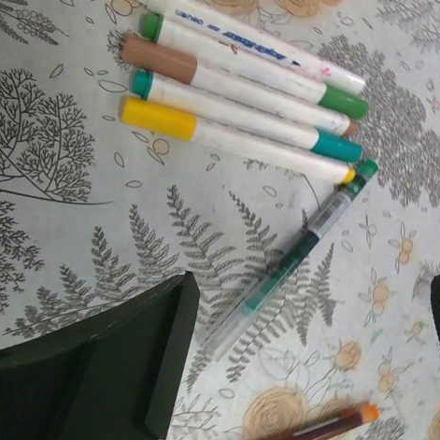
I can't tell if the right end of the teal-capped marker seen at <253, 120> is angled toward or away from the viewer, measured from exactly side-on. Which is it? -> away from the viewer
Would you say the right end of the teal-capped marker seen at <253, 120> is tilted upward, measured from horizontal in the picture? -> no
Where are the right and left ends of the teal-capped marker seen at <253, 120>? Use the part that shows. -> <360, 156> and <132, 80>
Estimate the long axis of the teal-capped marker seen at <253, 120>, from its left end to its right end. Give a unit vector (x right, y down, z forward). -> [0.94, 0.18, 0.29]
